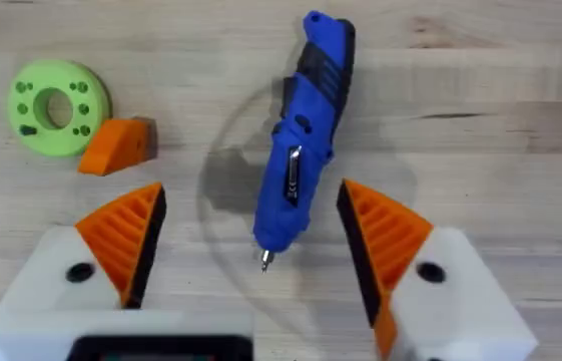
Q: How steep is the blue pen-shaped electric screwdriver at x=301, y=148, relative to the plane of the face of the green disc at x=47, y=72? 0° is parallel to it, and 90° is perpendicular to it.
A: 4°.
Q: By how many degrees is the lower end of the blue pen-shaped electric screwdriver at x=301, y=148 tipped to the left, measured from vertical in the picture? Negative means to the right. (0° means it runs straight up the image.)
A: 16
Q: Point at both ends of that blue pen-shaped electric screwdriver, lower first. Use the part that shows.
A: x=266, y=271 and x=338, y=16
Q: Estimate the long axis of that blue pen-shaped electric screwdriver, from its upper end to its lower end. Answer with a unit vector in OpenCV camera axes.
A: [-0.27, 0.96, 0.10]
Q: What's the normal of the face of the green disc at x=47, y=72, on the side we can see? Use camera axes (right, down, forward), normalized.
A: [0.02, 0.17, -0.99]
